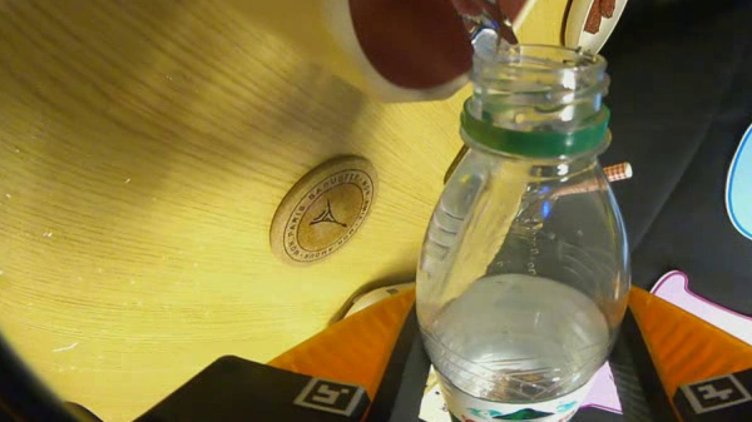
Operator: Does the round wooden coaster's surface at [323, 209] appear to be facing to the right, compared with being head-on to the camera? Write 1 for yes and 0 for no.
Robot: 1
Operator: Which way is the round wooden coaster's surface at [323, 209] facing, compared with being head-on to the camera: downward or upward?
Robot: Down
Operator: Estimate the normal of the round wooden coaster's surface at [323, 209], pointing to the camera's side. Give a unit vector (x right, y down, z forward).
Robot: [0.74, 0.53, -0.41]
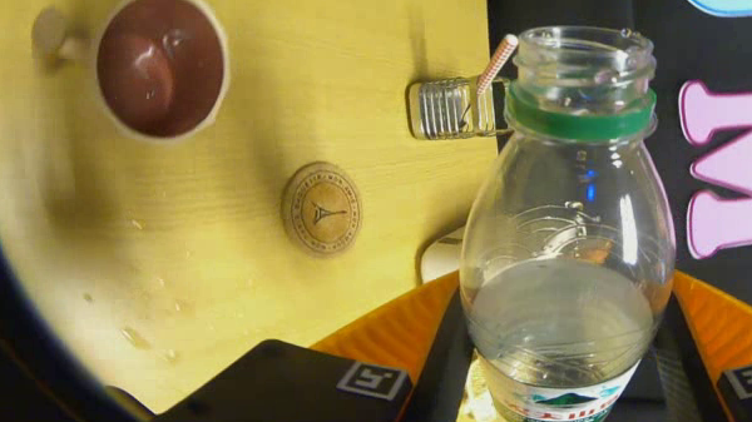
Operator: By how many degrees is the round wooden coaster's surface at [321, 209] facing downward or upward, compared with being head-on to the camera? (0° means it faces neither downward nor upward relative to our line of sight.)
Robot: Down by 2°
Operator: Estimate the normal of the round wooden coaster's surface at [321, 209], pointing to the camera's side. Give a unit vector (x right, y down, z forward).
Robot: [0.79, 0.00, -0.61]
